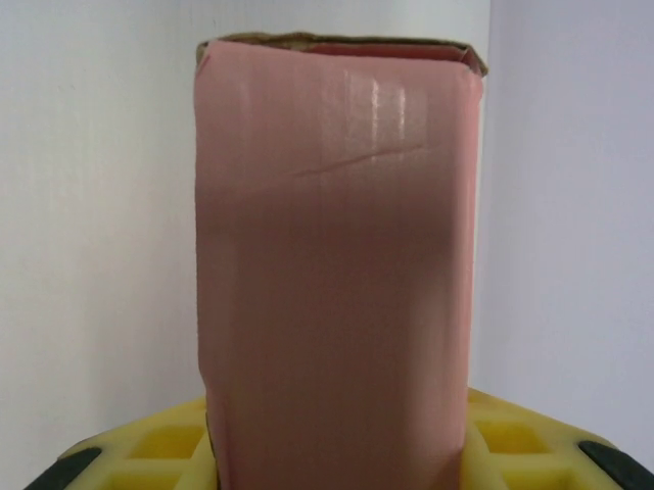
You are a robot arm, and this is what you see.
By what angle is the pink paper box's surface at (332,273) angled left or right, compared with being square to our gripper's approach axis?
1 degree right
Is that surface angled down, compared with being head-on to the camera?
yes
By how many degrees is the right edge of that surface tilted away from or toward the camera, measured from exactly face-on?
1 degree away
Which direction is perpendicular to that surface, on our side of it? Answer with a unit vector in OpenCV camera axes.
[0.00, 0.13, -0.99]
